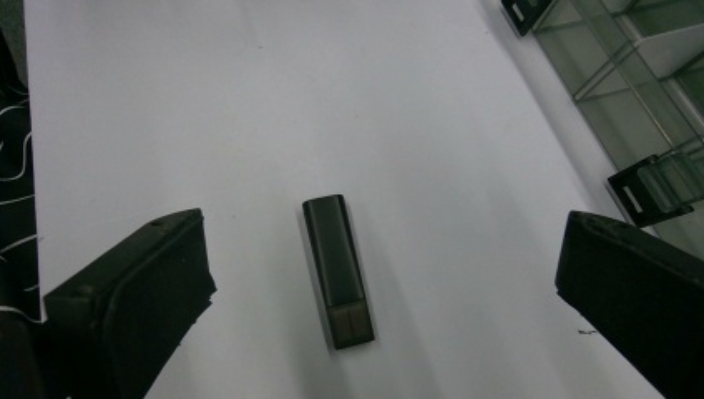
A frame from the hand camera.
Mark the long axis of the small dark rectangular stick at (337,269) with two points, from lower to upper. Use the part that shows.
(353,345) and (322,197)

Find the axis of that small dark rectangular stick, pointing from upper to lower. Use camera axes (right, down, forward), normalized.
x=0.22, y=0.93, z=-0.30

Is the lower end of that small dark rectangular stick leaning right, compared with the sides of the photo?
yes

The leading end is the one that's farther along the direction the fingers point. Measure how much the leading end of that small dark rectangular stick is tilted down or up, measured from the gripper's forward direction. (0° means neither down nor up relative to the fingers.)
up by 54°

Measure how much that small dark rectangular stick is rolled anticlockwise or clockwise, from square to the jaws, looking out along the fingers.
anticlockwise by 16°

